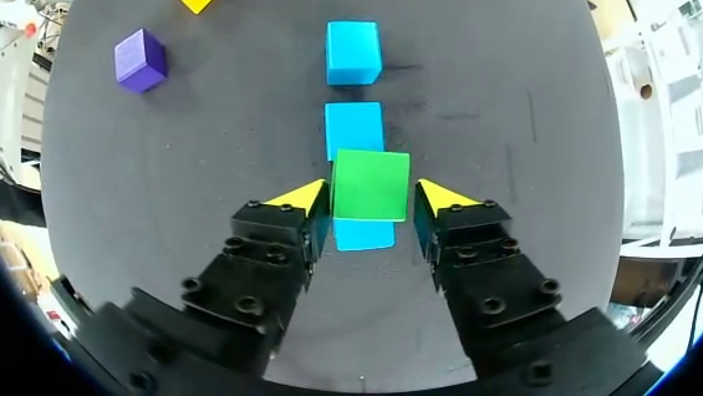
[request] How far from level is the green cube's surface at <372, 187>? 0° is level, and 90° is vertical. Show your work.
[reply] Normal (right, down, forward): (0.05, 0.12, -0.99)
Up: (0.10, 0.12, -0.99)
Result: 2°
